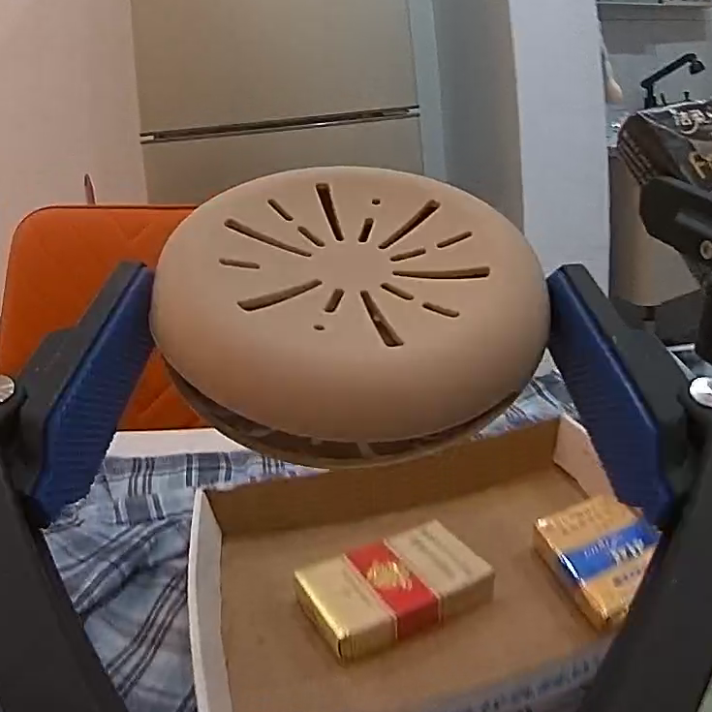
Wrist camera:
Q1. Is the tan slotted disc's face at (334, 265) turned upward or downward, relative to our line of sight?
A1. upward

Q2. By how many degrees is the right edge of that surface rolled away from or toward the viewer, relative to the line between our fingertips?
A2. away from the viewer by 2 degrees

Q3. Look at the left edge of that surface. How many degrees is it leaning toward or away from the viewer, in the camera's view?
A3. toward the viewer by 3 degrees

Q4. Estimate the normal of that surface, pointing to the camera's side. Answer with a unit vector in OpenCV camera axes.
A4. [0.05, -0.67, -0.74]

